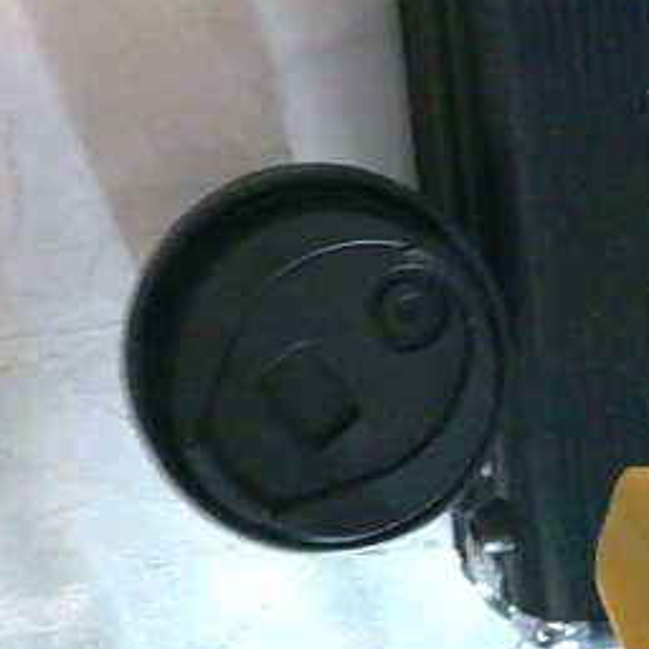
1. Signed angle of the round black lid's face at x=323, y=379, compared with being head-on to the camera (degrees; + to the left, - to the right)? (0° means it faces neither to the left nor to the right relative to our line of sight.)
-16
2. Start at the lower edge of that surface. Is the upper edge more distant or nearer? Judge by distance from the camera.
Nearer.
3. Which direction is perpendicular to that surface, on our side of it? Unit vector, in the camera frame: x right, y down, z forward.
(0.28, 0.16, -0.95)
